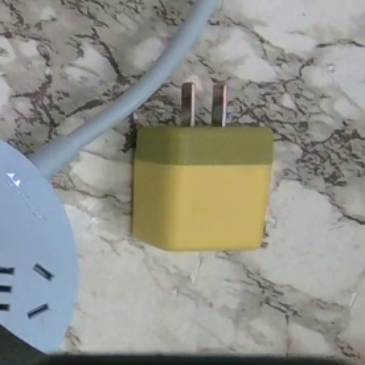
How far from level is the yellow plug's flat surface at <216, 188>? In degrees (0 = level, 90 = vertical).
2°
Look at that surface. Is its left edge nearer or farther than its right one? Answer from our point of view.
nearer
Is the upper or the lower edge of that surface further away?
lower
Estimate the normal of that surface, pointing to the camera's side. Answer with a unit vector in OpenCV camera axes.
(0.55, 0.14, -0.83)
